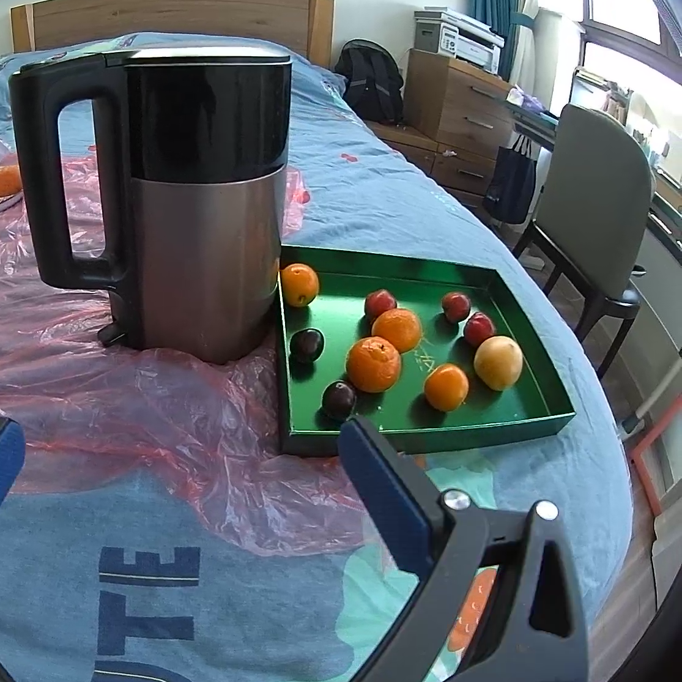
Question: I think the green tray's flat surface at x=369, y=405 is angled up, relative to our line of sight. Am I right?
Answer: yes

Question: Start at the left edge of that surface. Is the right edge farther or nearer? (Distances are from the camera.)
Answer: farther

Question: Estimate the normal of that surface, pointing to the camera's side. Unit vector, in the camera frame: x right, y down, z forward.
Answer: (0.25, -0.68, -0.69)

